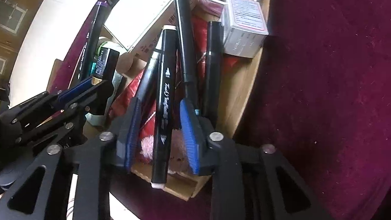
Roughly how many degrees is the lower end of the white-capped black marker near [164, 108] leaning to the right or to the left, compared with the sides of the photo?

5 deg left

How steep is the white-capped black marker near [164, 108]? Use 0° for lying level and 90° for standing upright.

1 deg

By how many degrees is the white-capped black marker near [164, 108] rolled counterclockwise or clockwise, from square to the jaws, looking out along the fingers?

5 deg CW

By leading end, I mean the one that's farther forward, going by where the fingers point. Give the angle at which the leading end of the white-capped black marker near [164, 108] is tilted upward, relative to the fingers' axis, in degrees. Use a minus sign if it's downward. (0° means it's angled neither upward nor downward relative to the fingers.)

58

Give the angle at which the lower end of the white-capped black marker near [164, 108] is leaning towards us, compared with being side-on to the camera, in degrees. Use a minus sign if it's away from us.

1

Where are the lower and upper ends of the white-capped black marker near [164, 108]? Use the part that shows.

[157, 188] and [170, 26]

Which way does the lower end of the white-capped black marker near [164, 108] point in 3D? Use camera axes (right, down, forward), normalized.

x=-0.05, y=1.00, z=-0.01

